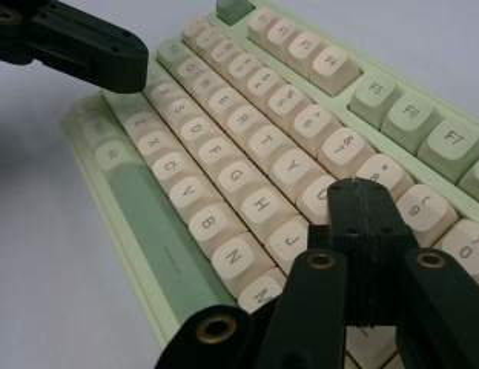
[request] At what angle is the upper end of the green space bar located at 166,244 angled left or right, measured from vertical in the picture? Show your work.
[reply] Ends: upper 122,166; lower 209,320
Result: 29 degrees left
